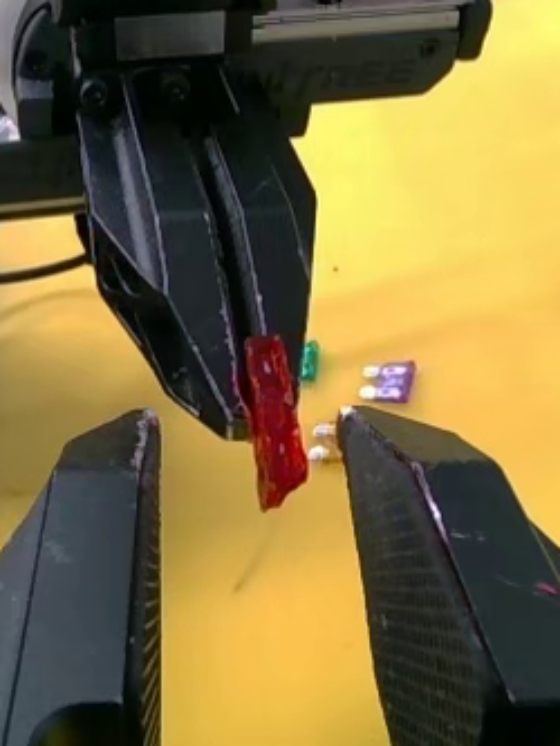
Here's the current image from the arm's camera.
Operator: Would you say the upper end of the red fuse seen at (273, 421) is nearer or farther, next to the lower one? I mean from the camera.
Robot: farther
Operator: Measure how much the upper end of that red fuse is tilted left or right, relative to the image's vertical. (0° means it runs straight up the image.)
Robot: 8 deg left
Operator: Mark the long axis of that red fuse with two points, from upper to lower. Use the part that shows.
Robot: (261, 336) and (285, 507)
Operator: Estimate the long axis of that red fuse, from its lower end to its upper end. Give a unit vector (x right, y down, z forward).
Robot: [-0.13, -0.90, 0.42]
